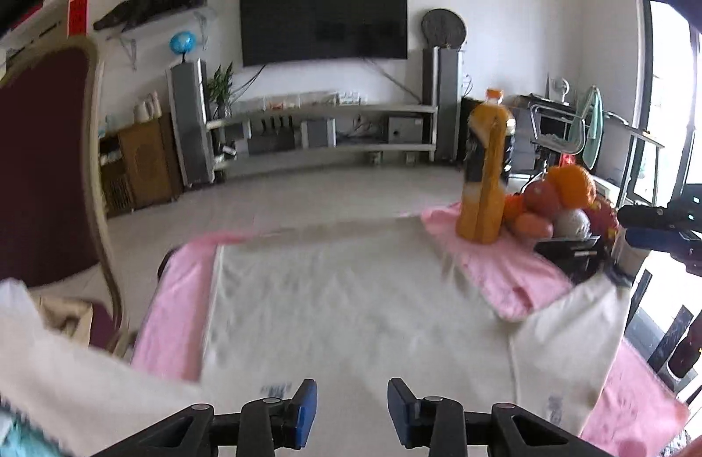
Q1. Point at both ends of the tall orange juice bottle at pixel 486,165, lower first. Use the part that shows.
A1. 472,241 and 496,89

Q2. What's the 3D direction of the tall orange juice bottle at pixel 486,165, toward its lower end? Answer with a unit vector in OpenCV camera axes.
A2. (-0.02, 0.92, 0.39)

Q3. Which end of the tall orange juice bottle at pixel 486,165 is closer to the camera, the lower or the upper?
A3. The upper end.

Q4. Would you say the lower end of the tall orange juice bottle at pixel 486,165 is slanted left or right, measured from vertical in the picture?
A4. Left.

